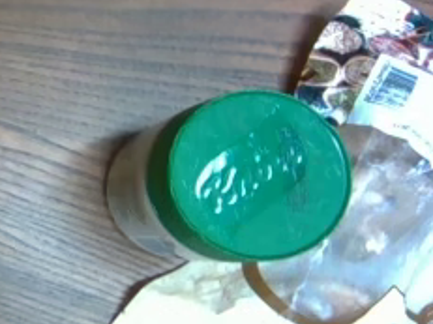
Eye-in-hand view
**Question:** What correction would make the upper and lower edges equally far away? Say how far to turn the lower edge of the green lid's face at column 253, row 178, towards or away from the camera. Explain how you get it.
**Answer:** Normal (right, down, forward): (0.42, -0.15, -0.90)
Result: turn it away from the camera by 8 degrees

